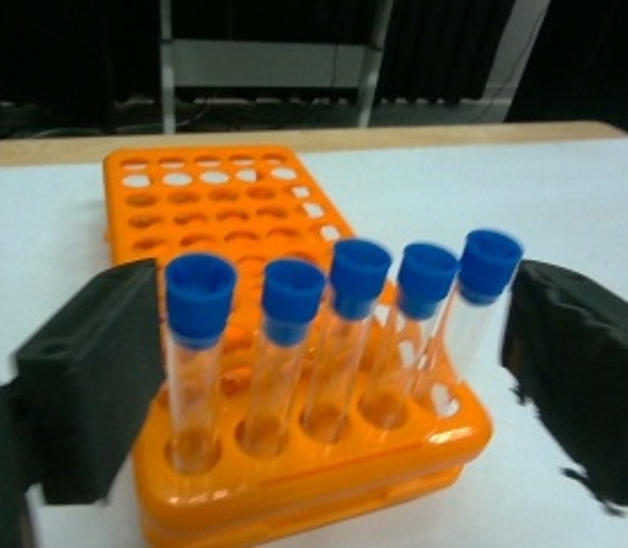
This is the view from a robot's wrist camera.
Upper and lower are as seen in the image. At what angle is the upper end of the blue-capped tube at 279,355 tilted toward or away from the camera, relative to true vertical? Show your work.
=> Ends: upper 300,260; lower 257,455
Axis, lower to upper (right, down, forward): [0.19, -0.79, -0.58]
Up: [0.15, -0.79, -0.60]
Result: 2 degrees away from the camera
